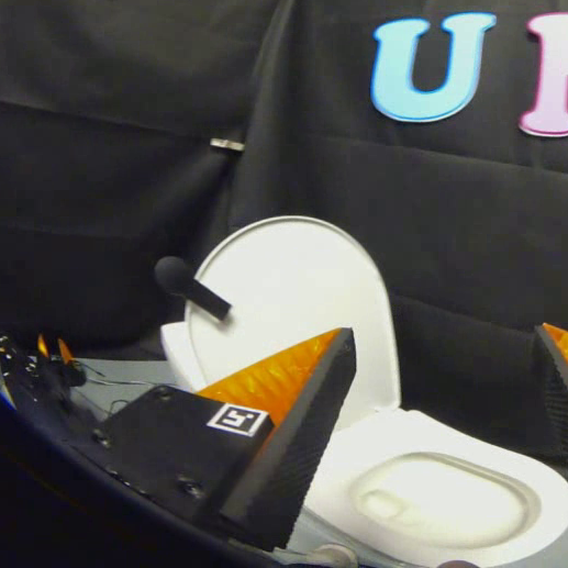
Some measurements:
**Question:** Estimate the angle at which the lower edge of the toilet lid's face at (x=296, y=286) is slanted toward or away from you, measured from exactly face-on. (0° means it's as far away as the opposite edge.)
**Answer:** Away by 5 deg.

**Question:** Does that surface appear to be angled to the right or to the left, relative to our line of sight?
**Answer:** Right.

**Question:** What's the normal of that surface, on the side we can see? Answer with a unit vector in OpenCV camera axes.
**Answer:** (0.59, 0.07, -0.81)

